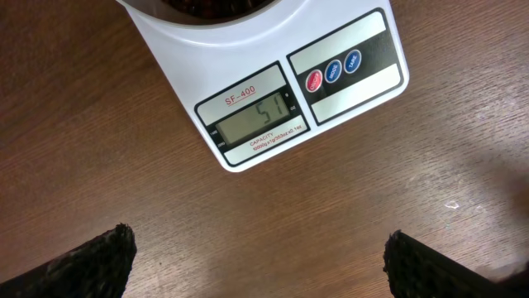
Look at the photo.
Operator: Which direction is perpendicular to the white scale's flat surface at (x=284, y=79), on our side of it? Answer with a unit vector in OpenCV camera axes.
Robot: [0.03, 0.37, -0.93]
